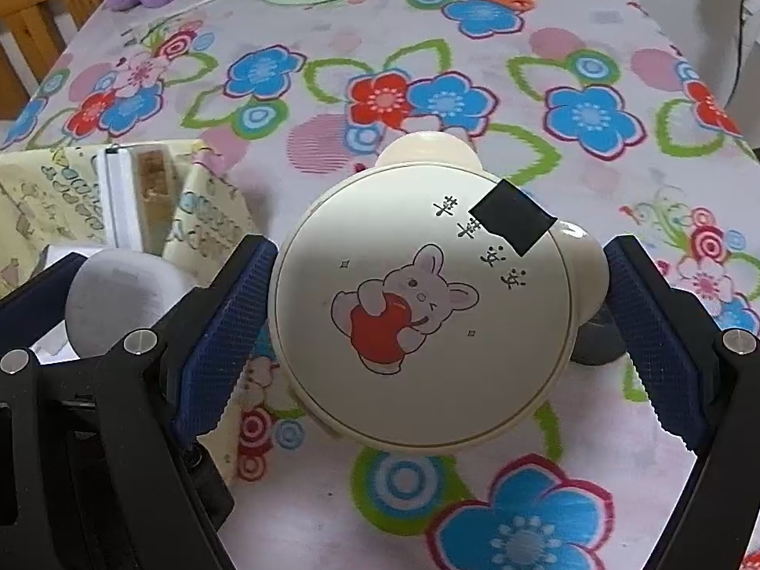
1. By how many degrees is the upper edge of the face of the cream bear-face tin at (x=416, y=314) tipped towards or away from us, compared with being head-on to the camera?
away by 7°
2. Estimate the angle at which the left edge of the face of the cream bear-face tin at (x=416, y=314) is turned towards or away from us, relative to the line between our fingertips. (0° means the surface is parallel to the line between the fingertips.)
away by 3°
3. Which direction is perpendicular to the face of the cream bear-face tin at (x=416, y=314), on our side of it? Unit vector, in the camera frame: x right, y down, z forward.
x=-0.16, y=-0.18, z=-0.97
